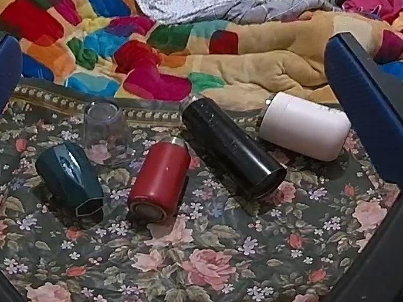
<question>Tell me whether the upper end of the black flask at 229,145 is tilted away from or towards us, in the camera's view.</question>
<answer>away from us</answer>
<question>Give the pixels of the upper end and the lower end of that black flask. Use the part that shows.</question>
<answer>186,98 and 273,190</answer>
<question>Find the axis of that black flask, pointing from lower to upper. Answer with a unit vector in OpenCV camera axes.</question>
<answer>(-0.51, -0.65, 0.56)</answer>
